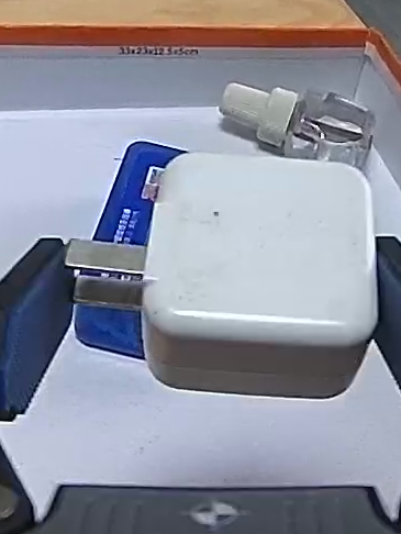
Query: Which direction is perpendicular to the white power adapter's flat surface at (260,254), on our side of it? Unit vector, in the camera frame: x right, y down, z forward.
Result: (0.00, -0.59, -0.81)
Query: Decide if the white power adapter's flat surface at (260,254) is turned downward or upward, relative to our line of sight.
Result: Up.
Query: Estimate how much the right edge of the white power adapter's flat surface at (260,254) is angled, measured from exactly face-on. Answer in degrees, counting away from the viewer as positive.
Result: 4
